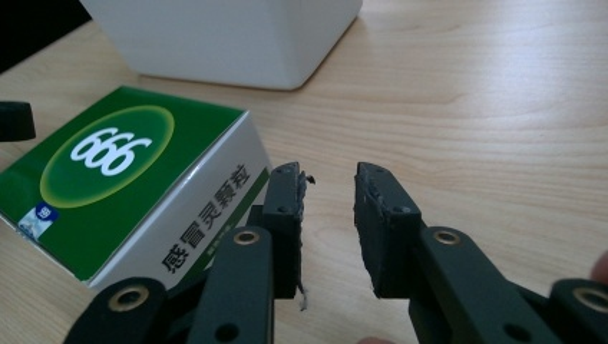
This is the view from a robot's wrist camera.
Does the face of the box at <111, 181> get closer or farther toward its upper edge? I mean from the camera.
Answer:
Farther
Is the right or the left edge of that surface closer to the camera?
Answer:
Right
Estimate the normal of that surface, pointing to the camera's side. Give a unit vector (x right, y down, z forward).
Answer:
[-0.19, -0.63, -0.75]
